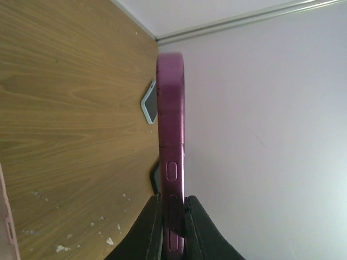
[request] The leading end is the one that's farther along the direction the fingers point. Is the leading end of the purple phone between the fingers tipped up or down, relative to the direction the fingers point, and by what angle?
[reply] 73 degrees up
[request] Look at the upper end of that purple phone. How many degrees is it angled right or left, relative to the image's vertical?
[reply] 1 degree left
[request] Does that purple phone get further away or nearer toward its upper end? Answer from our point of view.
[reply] nearer
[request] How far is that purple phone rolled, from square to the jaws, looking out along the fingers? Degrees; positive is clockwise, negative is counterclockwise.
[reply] 0
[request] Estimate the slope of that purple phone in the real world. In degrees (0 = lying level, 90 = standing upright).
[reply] 8 degrees
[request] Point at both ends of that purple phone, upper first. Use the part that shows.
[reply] column 170, row 52 and column 174, row 259
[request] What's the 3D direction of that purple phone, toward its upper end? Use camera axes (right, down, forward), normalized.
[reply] x=-0.02, y=-0.99, z=-0.14
